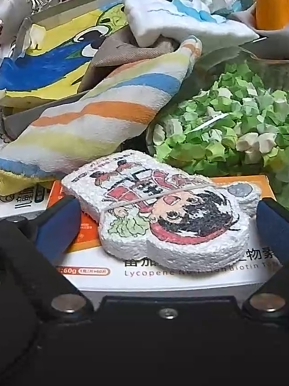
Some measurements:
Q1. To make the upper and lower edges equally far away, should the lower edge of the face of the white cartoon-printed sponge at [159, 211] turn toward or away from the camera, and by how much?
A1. Turn it 45° away from the camera.

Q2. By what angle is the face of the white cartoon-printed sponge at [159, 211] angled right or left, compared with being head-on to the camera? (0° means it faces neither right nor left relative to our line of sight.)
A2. 5° left.

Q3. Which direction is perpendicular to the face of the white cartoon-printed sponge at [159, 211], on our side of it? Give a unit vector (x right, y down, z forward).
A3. x=-0.09, y=-0.75, z=-0.66

